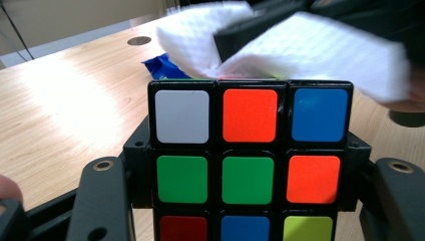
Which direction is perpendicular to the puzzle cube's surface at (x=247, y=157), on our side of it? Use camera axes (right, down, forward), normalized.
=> x=-0.05, y=0.14, z=-0.99
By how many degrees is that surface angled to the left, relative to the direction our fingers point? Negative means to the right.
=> 3
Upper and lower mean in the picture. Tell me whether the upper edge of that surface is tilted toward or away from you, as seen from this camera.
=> toward
